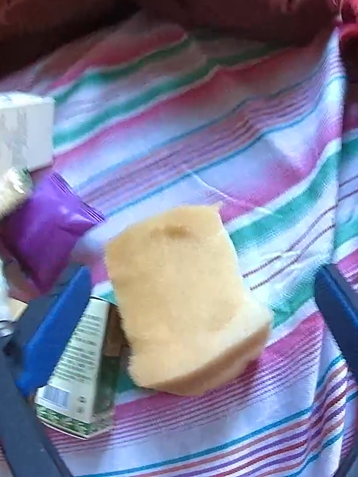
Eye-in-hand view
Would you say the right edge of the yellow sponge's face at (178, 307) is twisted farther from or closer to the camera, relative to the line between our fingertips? Closer
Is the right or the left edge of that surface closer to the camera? Right
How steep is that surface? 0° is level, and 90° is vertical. 6°
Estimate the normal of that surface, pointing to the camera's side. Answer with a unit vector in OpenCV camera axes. [-0.30, -0.28, -0.91]
